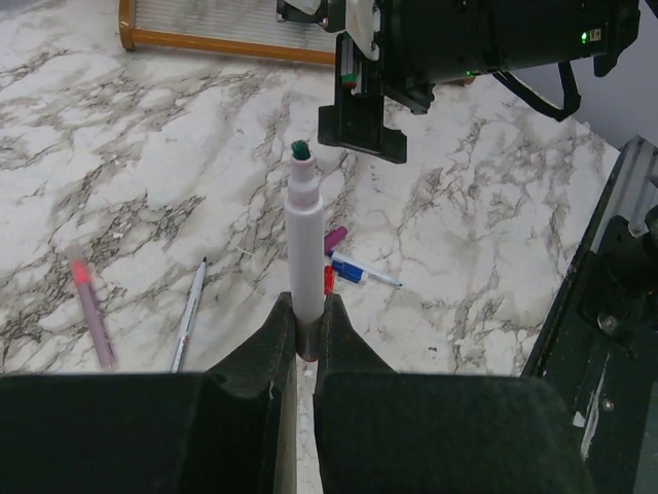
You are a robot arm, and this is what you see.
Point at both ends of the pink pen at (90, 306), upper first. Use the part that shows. (72, 244) and (109, 367)
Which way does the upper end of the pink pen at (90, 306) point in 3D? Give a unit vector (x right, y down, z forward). x=-0.46, y=-0.82, z=0.34
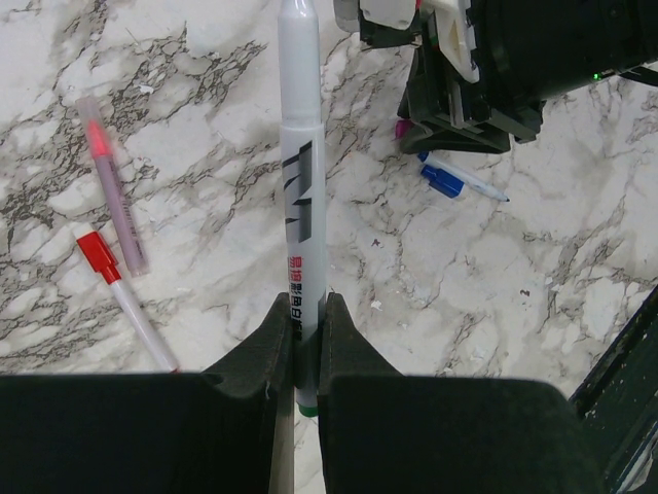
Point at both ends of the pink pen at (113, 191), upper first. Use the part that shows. (83, 98) and (140, 275)
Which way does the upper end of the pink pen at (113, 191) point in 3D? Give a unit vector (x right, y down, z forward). x=-0.32, y=-0.94, z=0.05
